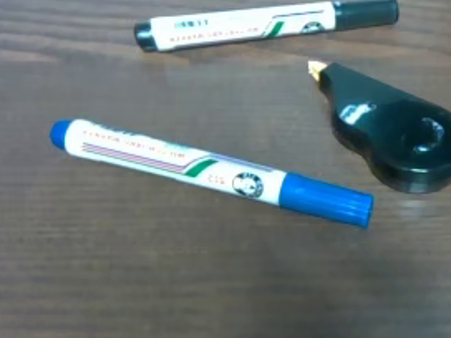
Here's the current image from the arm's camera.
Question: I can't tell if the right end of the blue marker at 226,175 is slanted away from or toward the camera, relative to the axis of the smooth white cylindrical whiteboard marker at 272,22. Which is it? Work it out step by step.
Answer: Ends: right 371,211; left 51,131
Axis, left to right (right, down, forward): (0.91, 0.23, -0.34)
Other ends: right 398,10; left 134,37
Other axis, left to right: (0.98, -0.21, -0.01)
Result: toward

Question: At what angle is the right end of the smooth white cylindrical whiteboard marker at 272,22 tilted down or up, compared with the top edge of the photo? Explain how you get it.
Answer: Ends: right 398,10; left 134,37
Result: up by 6 degrees

